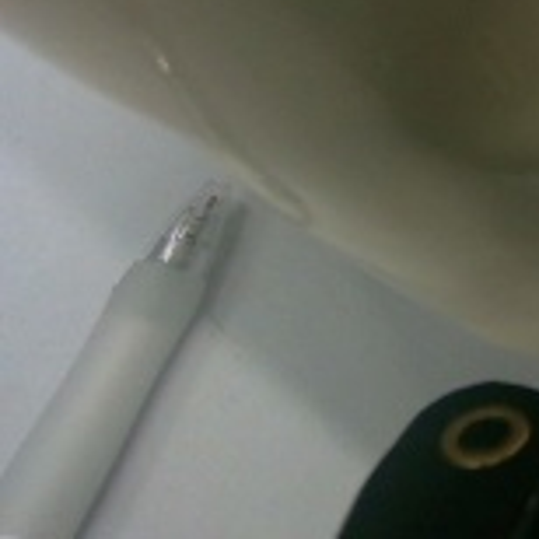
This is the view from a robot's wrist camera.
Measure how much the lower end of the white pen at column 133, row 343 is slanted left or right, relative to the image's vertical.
29° left

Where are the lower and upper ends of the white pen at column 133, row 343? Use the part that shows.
column 23, row 538 and column 217, row 185

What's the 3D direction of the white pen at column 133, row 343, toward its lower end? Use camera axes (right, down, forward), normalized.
x=-0.35, y=0.93, z=-0.09

